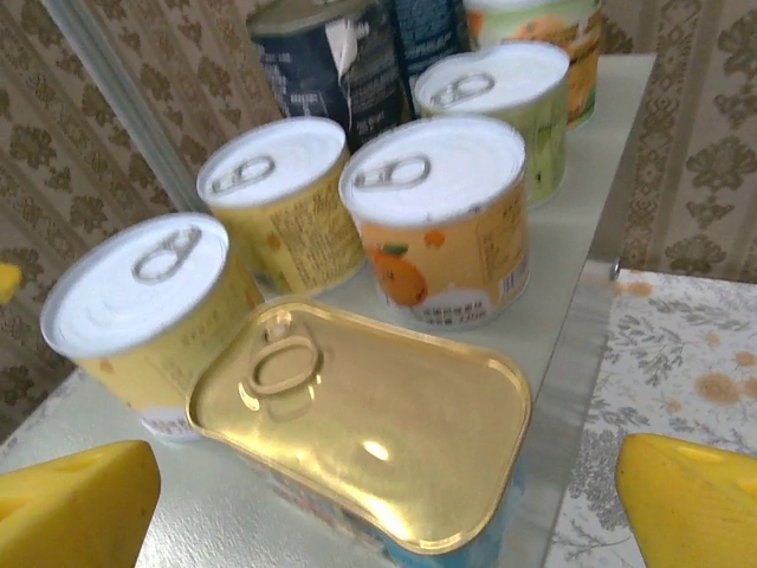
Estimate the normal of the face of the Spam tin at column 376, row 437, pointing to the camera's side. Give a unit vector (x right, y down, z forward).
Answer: x=-0.25, y=-0.67, z=-0.70
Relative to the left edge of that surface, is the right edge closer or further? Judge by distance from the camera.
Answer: Closer
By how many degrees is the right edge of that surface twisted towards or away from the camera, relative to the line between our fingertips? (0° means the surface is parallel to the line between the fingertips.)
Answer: 14 degrees towards
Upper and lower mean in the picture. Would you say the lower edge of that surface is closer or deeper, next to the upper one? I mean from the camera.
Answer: Closer
